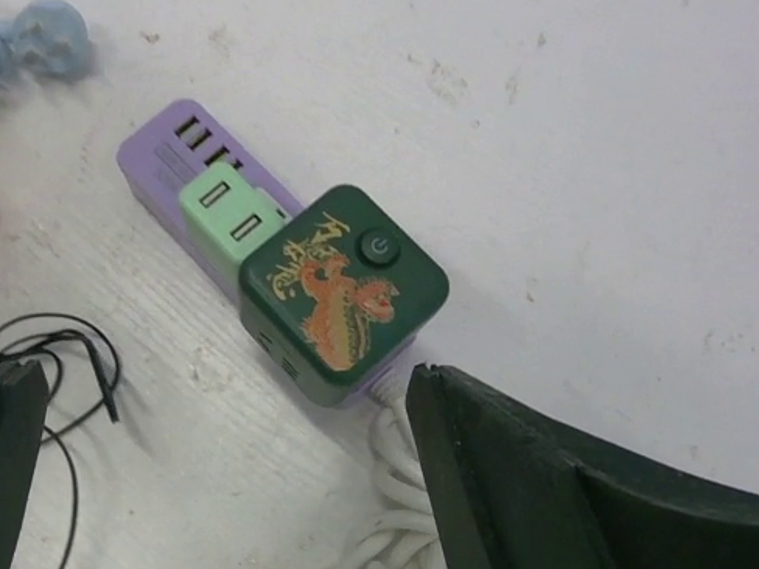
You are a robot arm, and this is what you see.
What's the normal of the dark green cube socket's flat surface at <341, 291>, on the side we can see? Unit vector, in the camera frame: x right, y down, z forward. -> (0.17, -0.32, -0.93)
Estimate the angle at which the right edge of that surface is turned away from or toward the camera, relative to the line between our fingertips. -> 1° toward the camera
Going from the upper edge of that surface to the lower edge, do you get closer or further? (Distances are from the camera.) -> Closer
